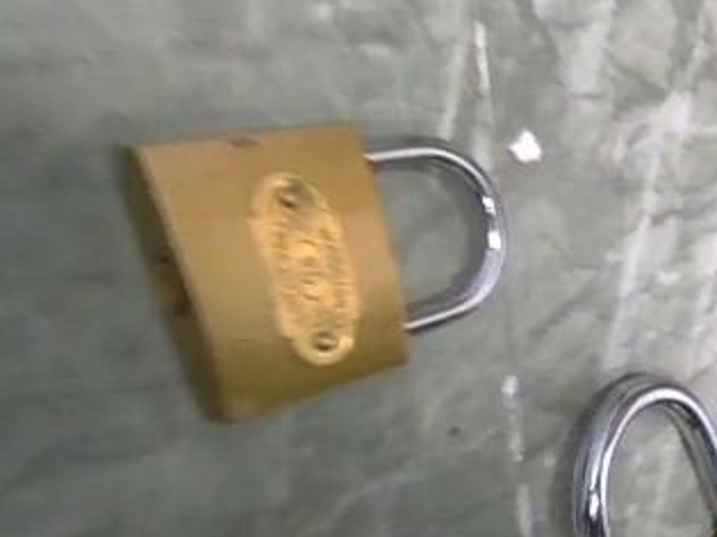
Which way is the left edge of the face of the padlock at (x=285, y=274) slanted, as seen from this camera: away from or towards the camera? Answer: towards the camera
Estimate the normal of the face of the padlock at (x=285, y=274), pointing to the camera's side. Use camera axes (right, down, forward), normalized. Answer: x=0.49, y=0.00, z=-0.87
